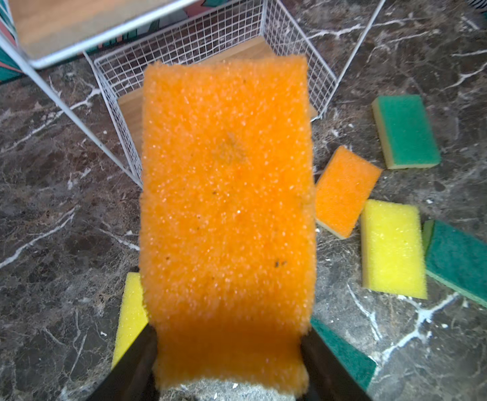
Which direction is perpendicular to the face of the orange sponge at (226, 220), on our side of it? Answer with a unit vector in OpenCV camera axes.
(0.04, -0.07, -1.00)

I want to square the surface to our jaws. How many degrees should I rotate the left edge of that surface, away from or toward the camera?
Turn it 3° toward the camera

